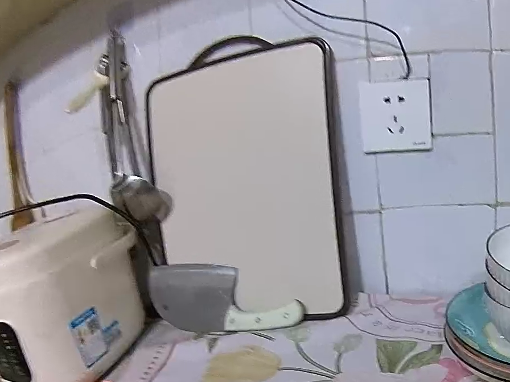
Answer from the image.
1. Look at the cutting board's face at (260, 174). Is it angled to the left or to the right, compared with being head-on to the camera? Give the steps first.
Normal (right, down, forward): (-0.41, 0.07, -0.91)
Result: To the left
